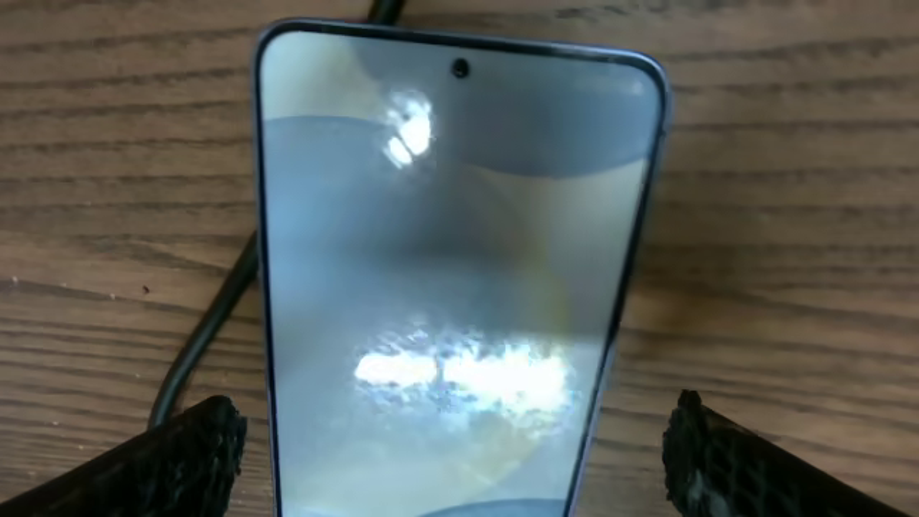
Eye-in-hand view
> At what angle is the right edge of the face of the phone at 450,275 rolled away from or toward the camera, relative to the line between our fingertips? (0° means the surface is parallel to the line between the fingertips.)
Toward by 2°
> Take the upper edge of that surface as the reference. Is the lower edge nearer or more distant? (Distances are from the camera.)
More distant
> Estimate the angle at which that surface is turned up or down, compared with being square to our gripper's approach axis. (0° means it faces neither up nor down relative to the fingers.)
Up by 6°
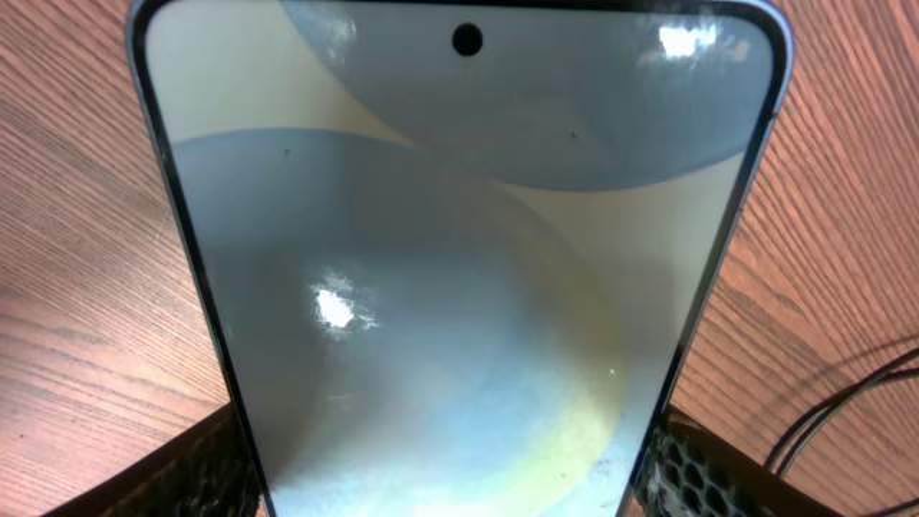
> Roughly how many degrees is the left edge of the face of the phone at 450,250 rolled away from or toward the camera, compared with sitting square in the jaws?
Toward by 2°
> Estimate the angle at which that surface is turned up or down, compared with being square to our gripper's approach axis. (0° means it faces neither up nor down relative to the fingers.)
Down by 2°
